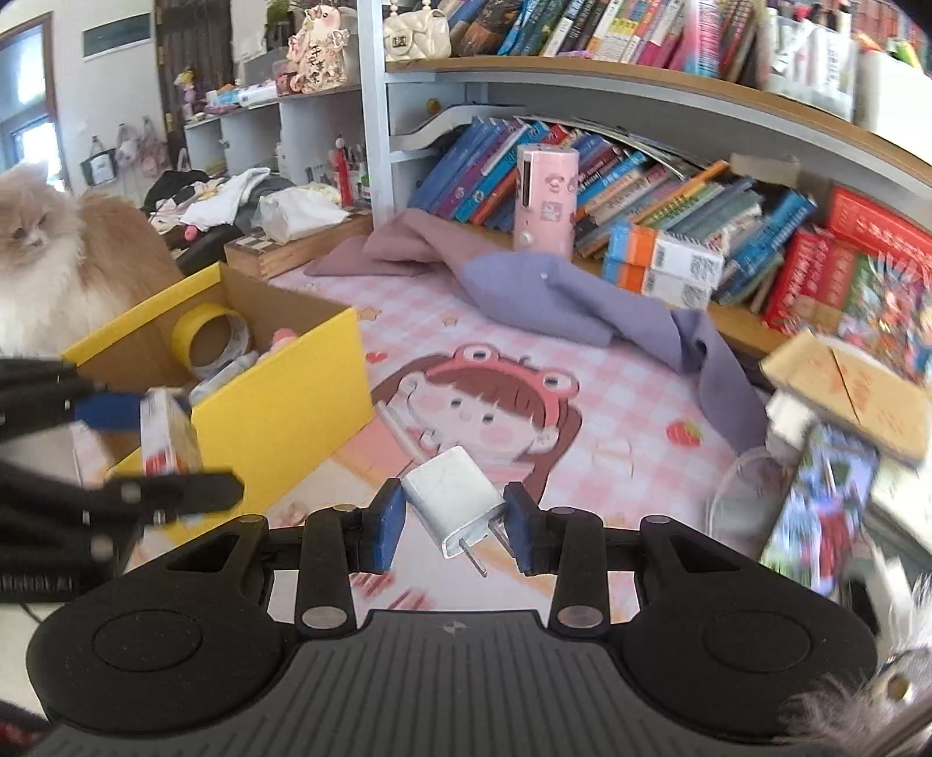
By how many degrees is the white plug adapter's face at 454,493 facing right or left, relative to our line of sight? left by 2°
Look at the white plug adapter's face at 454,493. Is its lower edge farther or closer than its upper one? closer
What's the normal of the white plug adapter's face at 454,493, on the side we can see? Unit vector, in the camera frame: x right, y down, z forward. [-0.02, -0.70, -0.72]
